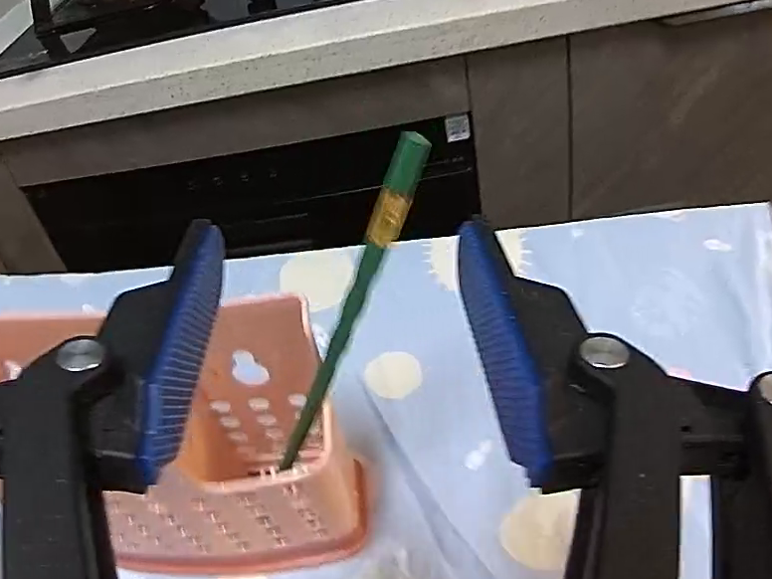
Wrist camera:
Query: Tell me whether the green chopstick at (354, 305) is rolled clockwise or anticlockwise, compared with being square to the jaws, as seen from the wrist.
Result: clockwise
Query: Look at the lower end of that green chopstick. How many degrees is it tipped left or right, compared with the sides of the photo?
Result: left by 22 deg
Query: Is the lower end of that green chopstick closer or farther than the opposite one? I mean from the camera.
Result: farther
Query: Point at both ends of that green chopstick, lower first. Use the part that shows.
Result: (283, 472) and (419, 133)
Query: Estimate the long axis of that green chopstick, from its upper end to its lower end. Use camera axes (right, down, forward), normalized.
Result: x=-0.33, y=0.83, z=0.45
